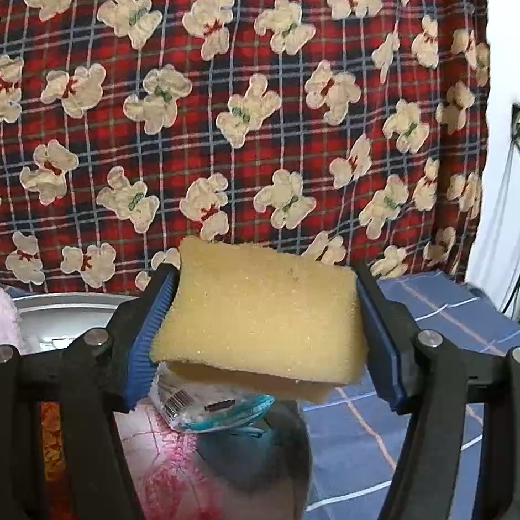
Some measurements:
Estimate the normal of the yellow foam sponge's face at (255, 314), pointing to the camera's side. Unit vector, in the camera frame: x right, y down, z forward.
x=0.17, y=-0.61, z=-0.78
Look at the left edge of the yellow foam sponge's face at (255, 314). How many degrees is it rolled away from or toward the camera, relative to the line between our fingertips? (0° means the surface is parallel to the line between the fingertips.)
Toward the camera by 10 degrees.
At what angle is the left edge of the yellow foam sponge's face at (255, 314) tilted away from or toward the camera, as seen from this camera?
Toward the camera by 11 degrees.
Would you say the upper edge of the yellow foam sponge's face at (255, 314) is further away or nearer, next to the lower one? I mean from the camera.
Further away.
